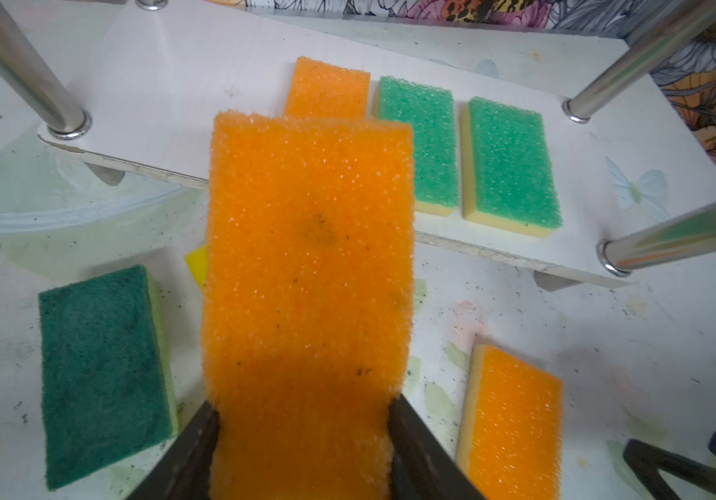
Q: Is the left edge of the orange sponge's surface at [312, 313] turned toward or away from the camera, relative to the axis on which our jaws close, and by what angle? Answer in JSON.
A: {"direction": "toward", "degrees": 2}
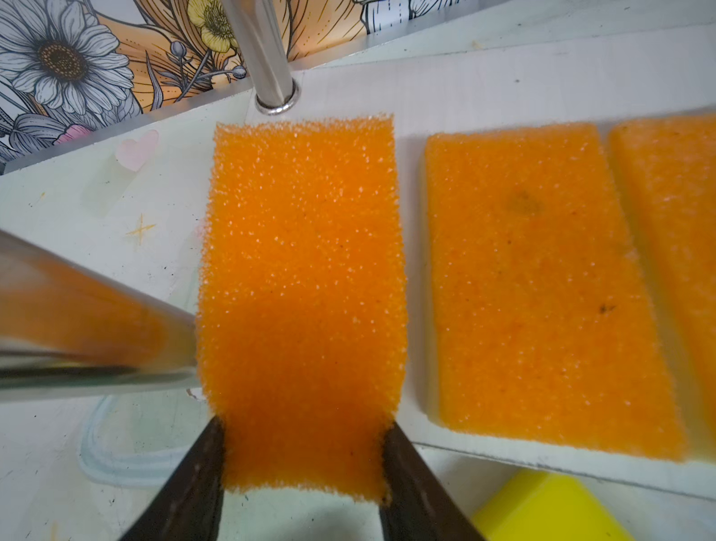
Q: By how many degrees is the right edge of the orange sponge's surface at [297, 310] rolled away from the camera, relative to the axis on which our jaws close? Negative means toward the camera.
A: -3
